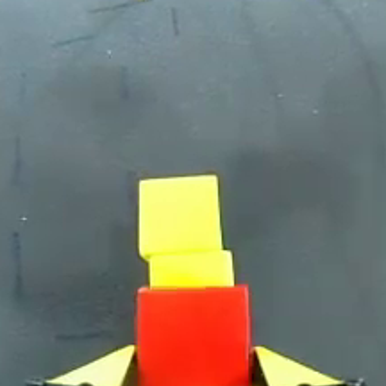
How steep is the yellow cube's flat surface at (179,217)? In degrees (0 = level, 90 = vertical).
1 deg
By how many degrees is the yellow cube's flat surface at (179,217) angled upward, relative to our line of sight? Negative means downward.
17
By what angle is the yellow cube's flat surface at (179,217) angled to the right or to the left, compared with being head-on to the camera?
To the left by 5 deg
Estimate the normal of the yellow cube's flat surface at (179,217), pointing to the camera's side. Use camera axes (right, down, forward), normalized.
x=-0.04, y=-0.35, z=-0.94
